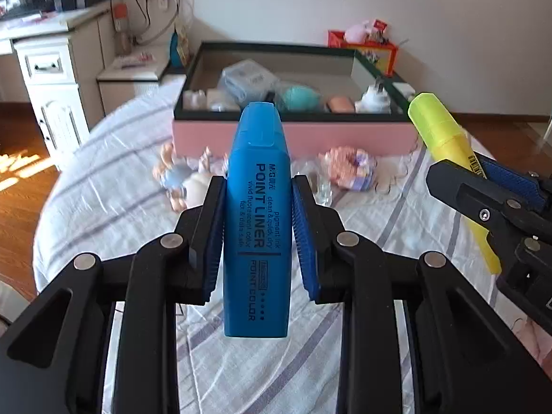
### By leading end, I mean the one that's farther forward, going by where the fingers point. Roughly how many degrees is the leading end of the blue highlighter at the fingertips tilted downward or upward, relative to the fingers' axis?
up by 44 deg

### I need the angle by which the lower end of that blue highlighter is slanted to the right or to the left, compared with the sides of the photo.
0 deg

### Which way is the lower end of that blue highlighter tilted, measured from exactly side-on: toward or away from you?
toward

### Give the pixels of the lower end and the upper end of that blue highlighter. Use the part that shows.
(258, 337) and (259, 102)

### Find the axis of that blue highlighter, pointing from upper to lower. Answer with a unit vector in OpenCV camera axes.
x=0.02, y=0.98, z=-0.21

